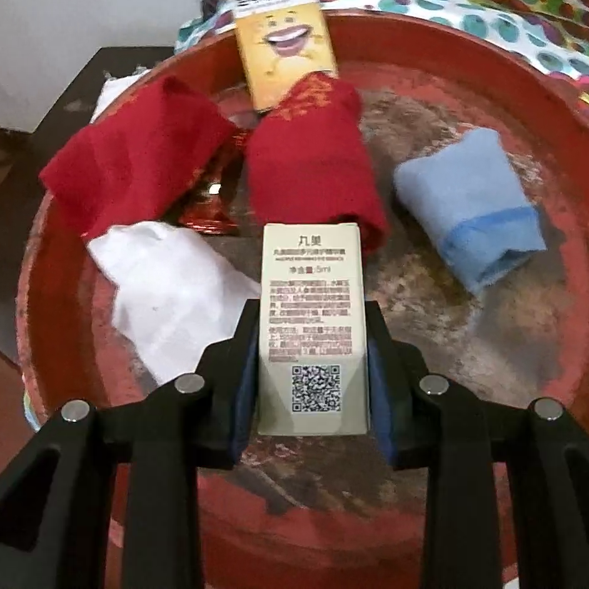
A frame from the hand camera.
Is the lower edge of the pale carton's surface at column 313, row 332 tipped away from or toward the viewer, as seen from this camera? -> Toward the viewer.
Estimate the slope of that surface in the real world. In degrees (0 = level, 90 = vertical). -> 3 degrees.
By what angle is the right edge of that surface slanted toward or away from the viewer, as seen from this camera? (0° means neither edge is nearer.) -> 0 degrees.
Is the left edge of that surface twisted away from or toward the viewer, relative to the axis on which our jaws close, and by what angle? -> 2 degrees away from the viewer.
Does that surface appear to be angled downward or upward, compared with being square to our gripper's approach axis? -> Upward.
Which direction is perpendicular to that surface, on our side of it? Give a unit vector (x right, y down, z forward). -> x=-0.05, y=-0.27, z=-0.96
